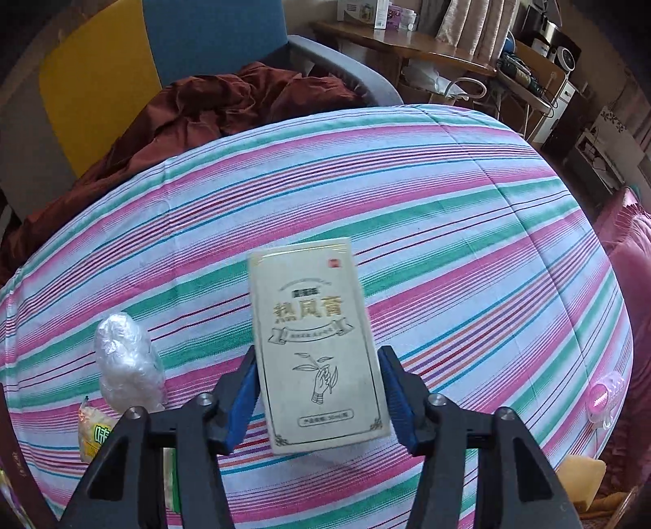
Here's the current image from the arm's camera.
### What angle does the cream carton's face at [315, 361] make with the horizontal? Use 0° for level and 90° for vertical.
4 degrees.

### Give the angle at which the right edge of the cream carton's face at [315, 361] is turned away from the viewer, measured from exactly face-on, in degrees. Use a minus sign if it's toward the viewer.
1

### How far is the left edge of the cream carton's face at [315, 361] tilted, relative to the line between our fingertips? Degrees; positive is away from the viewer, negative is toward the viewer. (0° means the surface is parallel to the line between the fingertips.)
-2

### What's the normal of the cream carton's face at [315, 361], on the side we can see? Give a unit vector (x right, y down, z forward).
x=0.06, y=-0.39, z=-0.92

